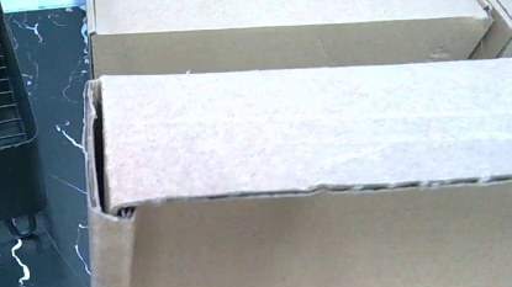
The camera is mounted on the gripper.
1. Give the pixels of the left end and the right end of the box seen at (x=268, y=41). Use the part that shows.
(x=89, y=46) and (x=487, y=34)
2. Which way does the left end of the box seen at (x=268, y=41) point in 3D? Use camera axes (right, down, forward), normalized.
[-0.96, -0.01, -0.28]
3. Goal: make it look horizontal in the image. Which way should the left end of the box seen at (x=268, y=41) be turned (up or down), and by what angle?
Turn it 2° up.
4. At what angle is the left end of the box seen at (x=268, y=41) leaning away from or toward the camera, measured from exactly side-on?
19° toward.
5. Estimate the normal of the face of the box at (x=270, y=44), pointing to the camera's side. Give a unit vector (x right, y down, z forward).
[0.23, 0.61, -0.76]
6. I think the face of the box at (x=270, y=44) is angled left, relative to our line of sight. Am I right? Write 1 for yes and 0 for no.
0
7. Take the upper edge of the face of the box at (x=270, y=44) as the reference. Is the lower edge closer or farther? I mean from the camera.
Farther.
